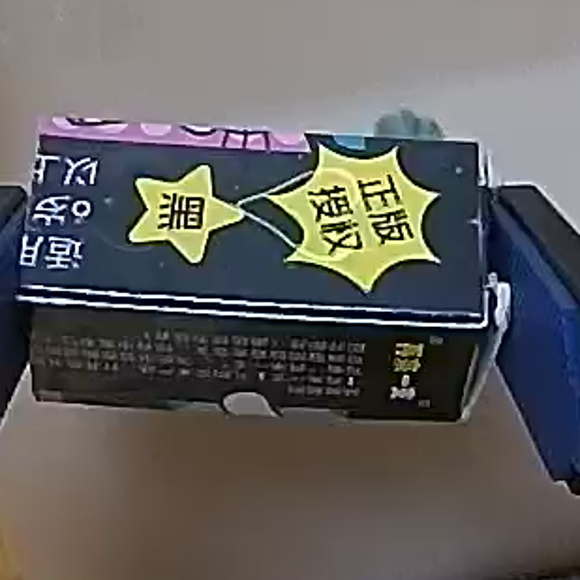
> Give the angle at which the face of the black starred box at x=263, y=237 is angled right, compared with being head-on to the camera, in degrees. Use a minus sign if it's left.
1
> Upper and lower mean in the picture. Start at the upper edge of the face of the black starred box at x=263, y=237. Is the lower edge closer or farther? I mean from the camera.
closer
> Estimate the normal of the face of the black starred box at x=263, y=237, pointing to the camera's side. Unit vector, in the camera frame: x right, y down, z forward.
[0.03, -0.54, -0.84]
